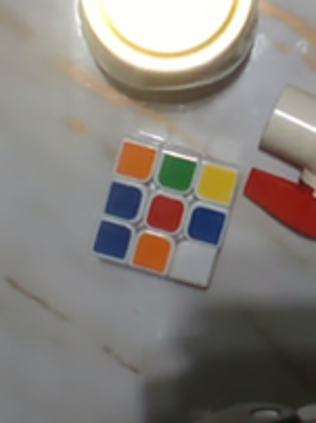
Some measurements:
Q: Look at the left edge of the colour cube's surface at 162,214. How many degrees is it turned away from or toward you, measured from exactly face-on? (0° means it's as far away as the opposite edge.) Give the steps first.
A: Normal (right, down, forward): [-0.04, 0.13, -0.99]
Result: 2° away
